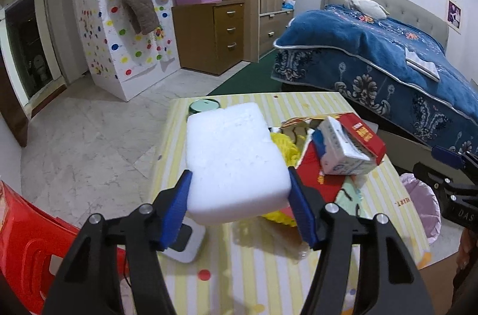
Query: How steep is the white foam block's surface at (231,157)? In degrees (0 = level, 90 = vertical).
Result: 5 degrees.
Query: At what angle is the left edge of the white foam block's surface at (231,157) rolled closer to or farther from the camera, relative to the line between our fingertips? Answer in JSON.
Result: {"direction": "farther", "degrees": 7}
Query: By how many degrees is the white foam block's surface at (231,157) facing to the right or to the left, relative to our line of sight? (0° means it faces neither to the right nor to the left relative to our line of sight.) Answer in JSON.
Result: {"direction": "left", "degrees": 10}
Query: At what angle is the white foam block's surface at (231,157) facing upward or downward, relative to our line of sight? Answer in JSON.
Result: {"direction": "up", "degrees": 41}
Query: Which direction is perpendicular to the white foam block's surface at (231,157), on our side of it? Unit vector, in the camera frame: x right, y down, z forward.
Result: [-0.10, -0.65, -0.75]
